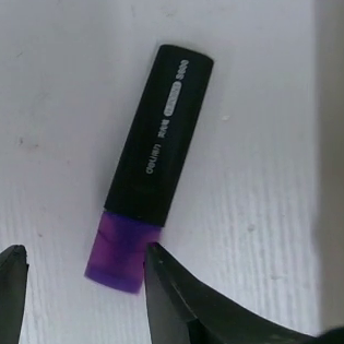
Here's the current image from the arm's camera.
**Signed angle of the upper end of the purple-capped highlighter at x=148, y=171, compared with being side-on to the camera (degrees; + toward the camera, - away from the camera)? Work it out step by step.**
Ends: upper x=187, y=49; lower x=110, y=287
Axis, lower to upper (right, down, forward): (0.30, -0.95, 0.04)
Result: -2

